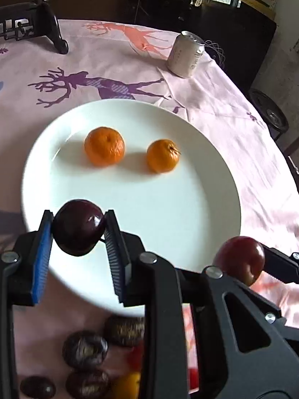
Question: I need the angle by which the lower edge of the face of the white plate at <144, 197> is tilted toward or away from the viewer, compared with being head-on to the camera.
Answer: Toward by 24 degrees

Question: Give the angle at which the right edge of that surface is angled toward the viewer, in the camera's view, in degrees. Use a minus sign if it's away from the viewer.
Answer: -23

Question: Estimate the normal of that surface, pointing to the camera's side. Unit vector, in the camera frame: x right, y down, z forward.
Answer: x=0.39, y=-0.37, z=-0.84

